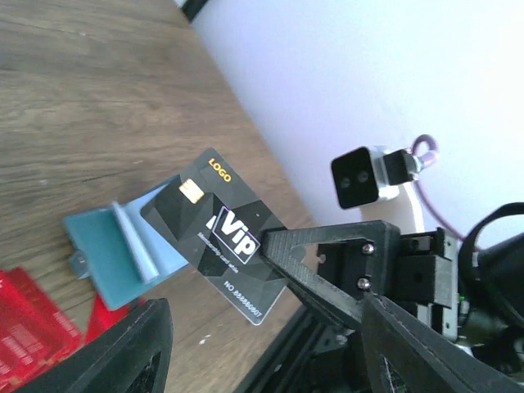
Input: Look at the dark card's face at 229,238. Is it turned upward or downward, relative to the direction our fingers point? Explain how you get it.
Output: Normal (right, down, forward): [0.45, -0.18, -0.88]
Fingers: [0.01, -0.41, 0.91]
Result: Up.
